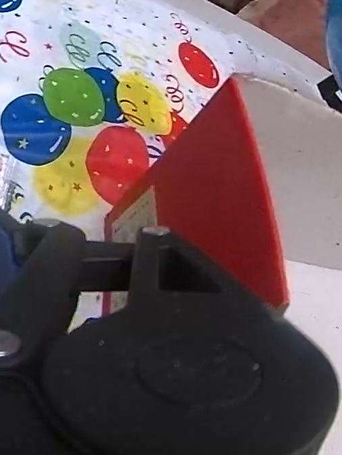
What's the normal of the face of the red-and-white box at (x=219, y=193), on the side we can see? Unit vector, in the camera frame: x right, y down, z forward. (-0.79, -0.19, -0.58)
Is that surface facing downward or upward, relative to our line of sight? up
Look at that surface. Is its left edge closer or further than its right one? further
